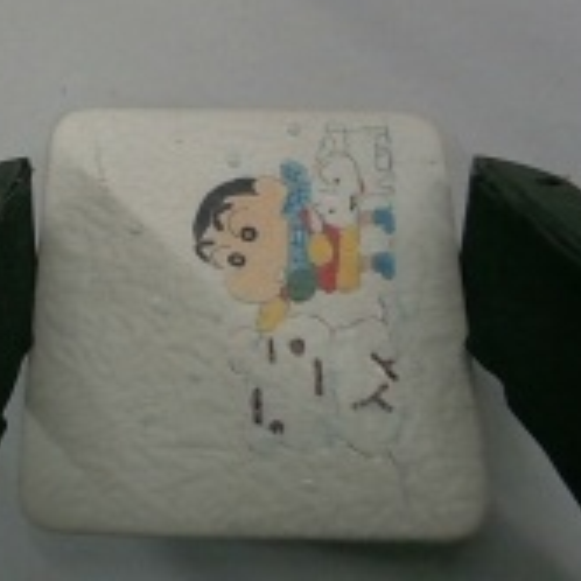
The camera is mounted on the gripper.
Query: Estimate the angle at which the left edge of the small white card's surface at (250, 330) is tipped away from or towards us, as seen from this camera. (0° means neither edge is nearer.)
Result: 3° towards.
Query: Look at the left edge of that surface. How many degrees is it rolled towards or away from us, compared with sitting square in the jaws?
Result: 3° away.
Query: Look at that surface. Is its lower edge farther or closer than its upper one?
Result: Closer.
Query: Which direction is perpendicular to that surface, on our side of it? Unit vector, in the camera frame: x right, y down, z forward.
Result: [0.09, -0.23, -0.97]
